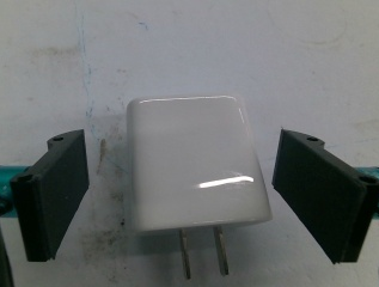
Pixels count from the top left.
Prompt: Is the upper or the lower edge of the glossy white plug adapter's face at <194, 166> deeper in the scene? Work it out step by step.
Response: Normal (right, down, forward): (0.17, -0.43, -0.89)
Result: The upper edge.

